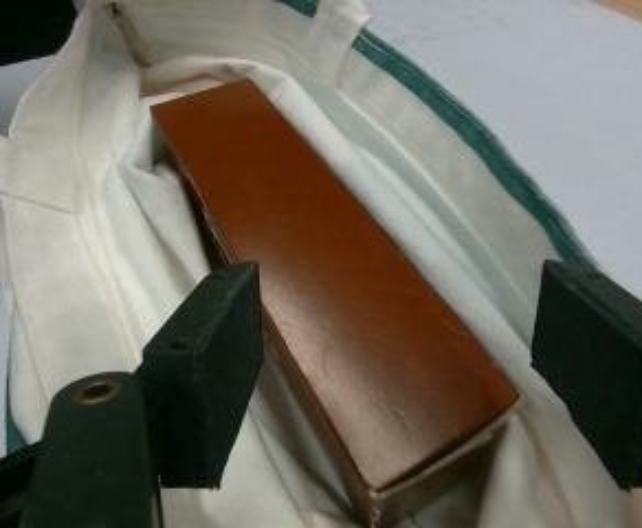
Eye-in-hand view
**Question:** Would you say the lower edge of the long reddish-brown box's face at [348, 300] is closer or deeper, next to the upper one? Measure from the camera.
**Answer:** closer

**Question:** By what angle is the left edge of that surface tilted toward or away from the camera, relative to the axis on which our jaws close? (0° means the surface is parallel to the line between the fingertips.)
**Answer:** away from the camera by 1 degree

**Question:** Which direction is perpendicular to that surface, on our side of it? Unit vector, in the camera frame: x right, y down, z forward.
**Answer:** (-0.07, -0.61, -0.79)

